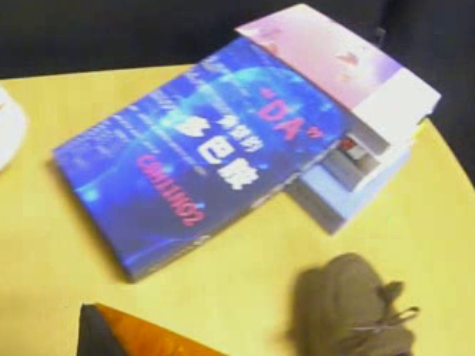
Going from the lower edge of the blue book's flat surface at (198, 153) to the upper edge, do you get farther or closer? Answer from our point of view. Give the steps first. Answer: Normal (right, down, forward): [0.06, -0.49, -0.87]
Result: Farther
